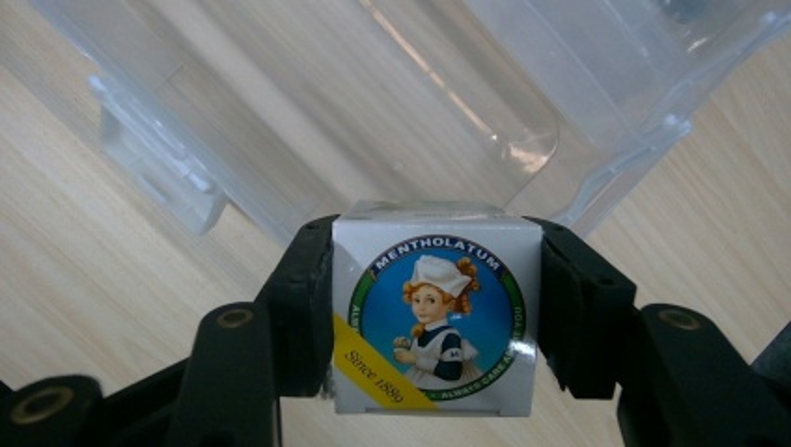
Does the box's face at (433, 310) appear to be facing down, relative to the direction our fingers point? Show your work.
Normal (right, down, forward): (0.05, 0.06, -1.00)
Fingers: (-0.01, -0.31, 0.95)
Result: Nope
